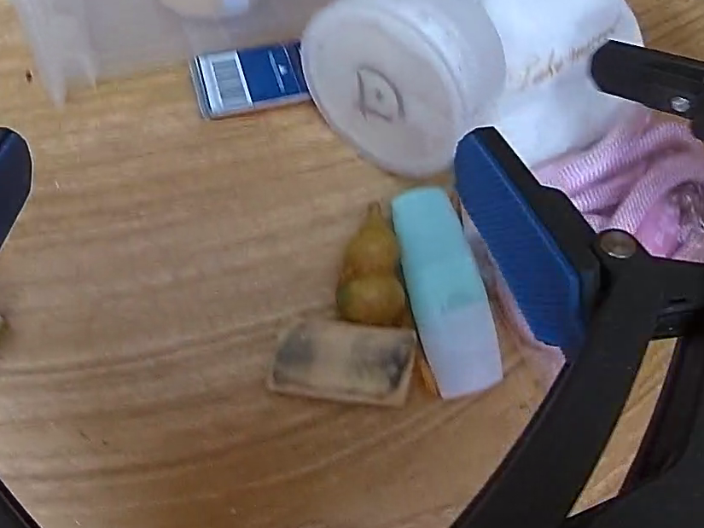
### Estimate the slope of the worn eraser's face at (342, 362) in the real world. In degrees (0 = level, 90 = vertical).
3 degrees

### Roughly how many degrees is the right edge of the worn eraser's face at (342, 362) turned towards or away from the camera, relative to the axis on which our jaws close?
1 degree towards the camera

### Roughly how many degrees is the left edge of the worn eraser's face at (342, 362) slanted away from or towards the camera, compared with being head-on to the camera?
10 degrees towards the camera

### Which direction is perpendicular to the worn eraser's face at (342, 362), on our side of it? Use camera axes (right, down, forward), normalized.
(0.18, -0.25, -0.95)

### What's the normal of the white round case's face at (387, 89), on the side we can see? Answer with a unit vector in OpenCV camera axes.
(-0.62, 0.68, -0.41)

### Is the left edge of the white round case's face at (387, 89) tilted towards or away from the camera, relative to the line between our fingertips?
away from the camera

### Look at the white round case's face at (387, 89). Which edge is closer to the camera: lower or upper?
the upper edge

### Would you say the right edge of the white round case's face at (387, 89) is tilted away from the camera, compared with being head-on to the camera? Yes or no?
no

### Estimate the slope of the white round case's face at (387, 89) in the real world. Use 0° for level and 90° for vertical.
87 degrees

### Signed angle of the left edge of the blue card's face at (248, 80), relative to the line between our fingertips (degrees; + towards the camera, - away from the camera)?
2

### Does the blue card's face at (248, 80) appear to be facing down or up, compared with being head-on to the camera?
up

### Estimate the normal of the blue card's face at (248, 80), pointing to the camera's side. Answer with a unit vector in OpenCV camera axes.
(0.22, -0.23, -0.95)

